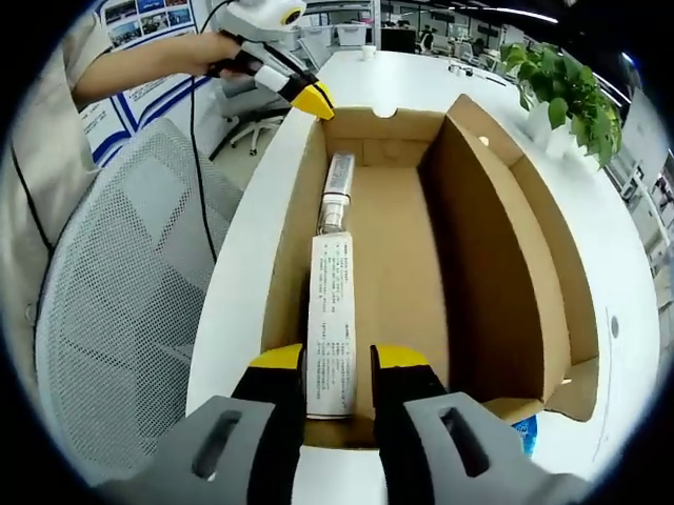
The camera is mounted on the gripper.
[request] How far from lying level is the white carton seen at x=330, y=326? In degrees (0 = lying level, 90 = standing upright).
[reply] 0°
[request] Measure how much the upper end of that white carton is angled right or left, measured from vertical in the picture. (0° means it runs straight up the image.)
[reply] 1° right
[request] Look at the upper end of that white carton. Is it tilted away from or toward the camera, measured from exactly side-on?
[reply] away
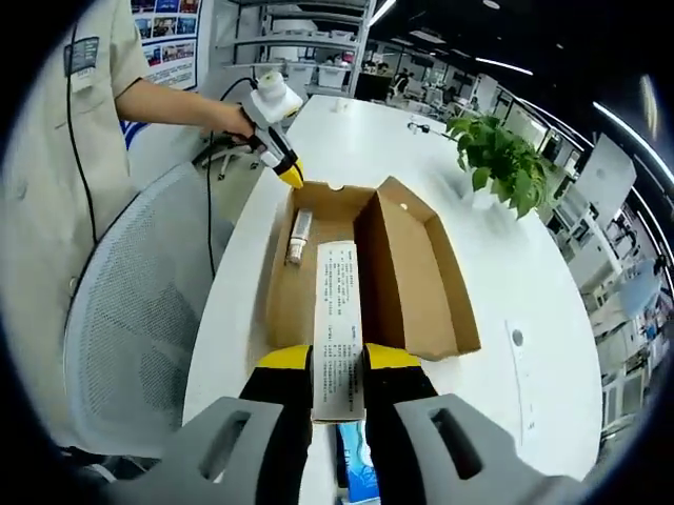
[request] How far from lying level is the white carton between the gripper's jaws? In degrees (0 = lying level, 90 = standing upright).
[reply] 3°
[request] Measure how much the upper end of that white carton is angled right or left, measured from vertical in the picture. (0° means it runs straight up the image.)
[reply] 1° right
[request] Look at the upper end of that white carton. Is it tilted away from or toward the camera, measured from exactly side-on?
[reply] away
